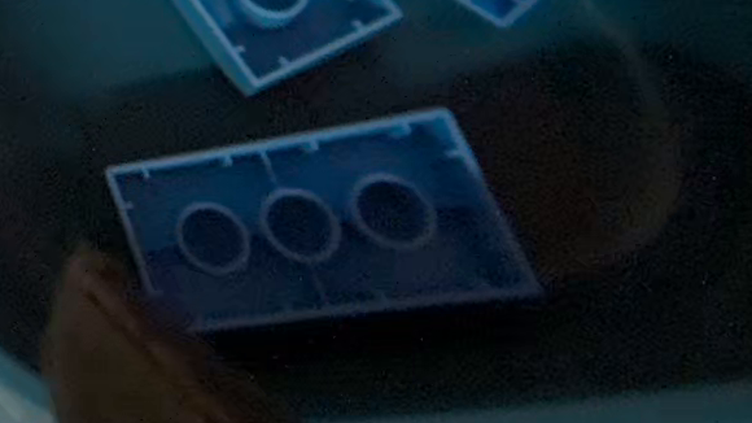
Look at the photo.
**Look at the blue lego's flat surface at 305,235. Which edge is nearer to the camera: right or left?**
left

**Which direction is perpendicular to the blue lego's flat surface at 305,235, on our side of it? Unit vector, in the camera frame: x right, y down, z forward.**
(0.21, -0.03, -0.98)

